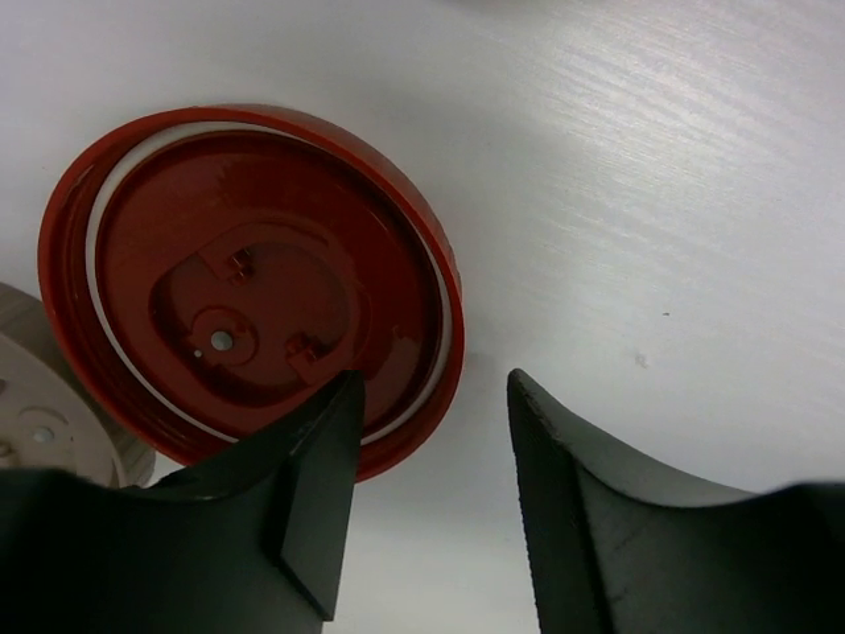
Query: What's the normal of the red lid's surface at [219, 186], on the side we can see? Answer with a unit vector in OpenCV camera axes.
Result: [-0.11, 0.47, -0.87]
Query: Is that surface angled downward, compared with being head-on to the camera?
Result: yep
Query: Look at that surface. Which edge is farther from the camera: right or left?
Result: left
